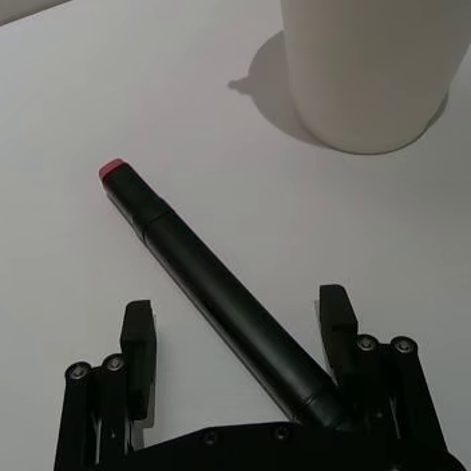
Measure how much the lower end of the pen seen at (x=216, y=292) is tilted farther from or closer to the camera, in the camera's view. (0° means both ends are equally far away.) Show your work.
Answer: Ends: lower (x=342, y=438); upper (x=106, y=163)
Axis, upper to lower (right, down, forward): (0.61, 0.62, -0.49)
Result: closer by 29 deg
